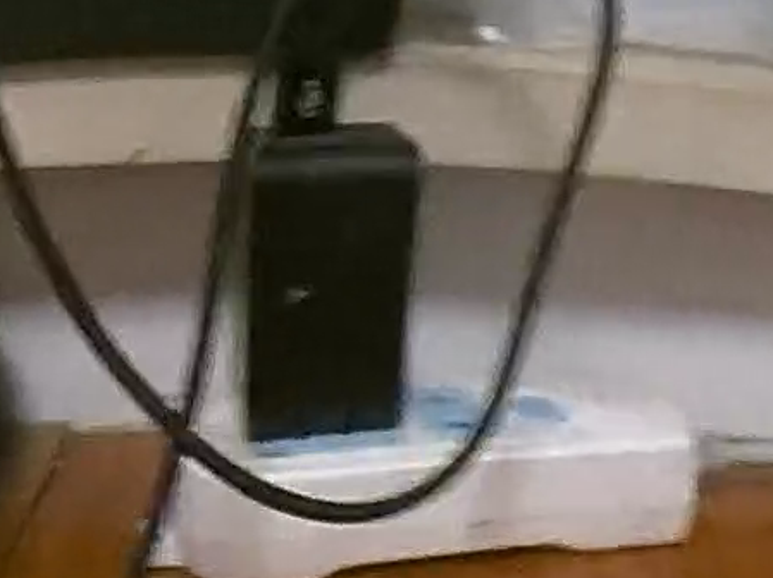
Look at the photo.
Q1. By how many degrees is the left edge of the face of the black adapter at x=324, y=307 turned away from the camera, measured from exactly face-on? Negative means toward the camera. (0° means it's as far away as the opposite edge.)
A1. -8

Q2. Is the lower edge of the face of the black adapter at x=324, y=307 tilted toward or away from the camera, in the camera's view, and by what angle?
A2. Away by 20°.

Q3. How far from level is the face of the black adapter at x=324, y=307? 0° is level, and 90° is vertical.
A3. 88°.

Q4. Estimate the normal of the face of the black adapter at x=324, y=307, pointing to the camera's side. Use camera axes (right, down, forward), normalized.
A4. [0.17, 0.32, -0.93]

